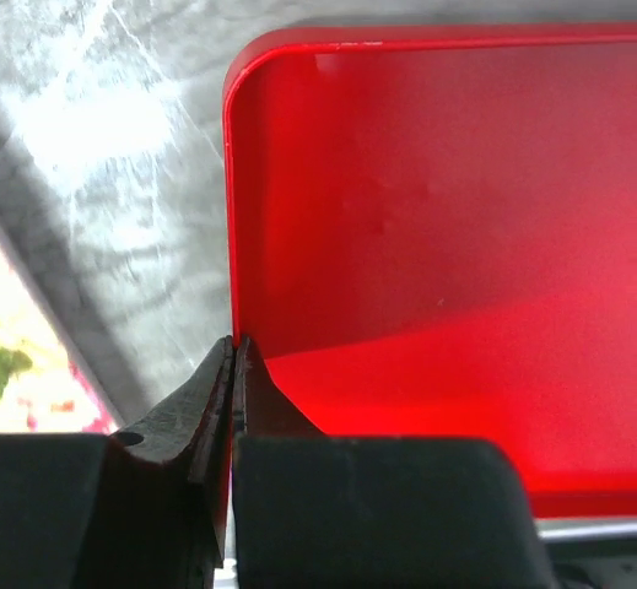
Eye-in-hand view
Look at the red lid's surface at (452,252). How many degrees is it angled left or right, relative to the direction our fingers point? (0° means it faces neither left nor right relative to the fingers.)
0°
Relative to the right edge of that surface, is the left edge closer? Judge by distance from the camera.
yes
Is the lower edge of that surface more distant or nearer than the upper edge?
more distant
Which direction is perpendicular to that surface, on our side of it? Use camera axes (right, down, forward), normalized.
(0.09, 0.60, -0.79)
